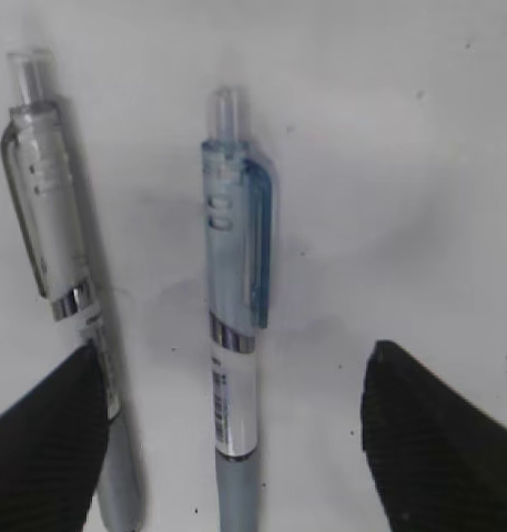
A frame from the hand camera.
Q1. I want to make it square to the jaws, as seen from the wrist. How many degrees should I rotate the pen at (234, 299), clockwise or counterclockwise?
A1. turn it 1 deg CW

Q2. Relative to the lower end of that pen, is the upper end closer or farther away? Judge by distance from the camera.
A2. closer

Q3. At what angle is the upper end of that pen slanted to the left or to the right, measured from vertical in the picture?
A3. 1 deg left

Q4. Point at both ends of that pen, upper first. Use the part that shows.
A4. (232, 87) and (237, 531)

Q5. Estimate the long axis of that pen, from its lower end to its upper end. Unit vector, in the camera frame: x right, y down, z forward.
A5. (0.00, -0.93, -0.36)

